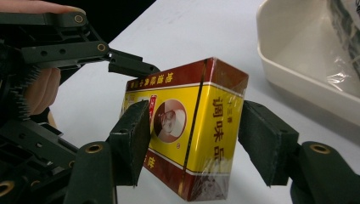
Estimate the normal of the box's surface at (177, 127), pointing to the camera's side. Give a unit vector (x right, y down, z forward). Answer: x=-0.81, y=-0.19, z=-0.55
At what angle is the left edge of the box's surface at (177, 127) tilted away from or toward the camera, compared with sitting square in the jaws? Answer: Away from the camera by 55°.
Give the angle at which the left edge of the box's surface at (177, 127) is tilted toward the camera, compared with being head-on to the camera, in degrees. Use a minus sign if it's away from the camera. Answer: -56
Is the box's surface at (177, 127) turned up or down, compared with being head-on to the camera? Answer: Up.
